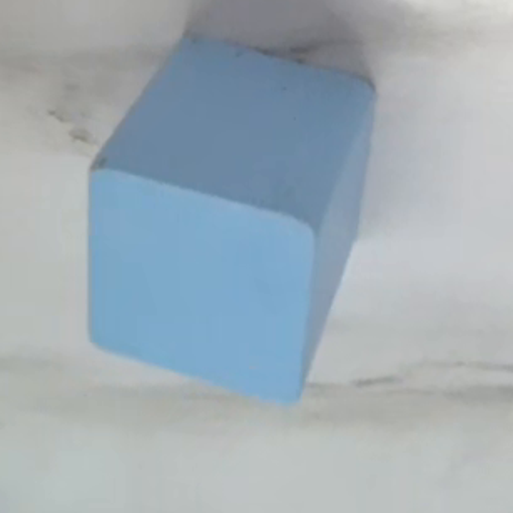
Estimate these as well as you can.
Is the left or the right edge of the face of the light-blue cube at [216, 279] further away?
left
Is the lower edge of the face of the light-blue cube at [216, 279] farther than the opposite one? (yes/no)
yes
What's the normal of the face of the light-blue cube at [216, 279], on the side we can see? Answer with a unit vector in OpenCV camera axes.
[-0.32, 0.61, -0.72]
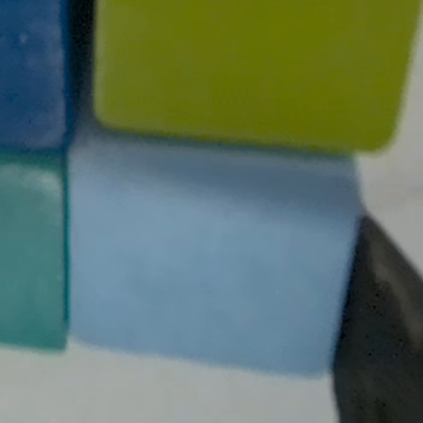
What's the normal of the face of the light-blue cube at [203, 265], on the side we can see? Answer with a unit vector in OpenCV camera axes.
[-0.01, 0.73, -0.68]
